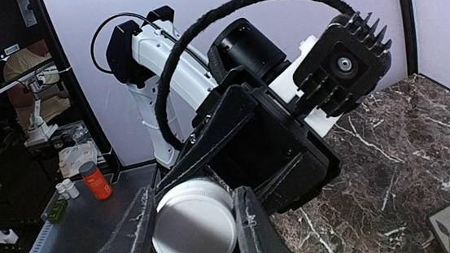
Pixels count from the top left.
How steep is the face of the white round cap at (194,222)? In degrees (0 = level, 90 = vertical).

59 degrees

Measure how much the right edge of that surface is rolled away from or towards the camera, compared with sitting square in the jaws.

towards by 3 degrees

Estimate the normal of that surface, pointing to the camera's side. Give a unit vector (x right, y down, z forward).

[0.04, -0.03, -1.00]

